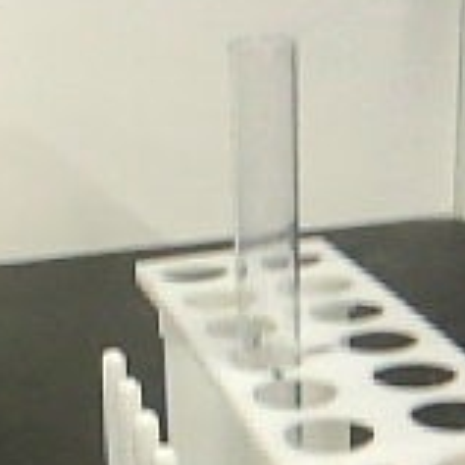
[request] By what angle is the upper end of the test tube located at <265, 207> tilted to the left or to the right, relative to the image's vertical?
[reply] To the left by 1 degree.
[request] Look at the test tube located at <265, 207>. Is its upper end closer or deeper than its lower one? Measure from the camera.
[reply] Closer.
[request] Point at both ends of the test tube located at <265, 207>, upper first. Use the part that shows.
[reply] <262, 35> and <268, 372>
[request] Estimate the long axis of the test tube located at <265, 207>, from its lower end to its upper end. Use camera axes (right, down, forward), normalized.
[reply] x=-0.04, y=-0.88, z=-0.46
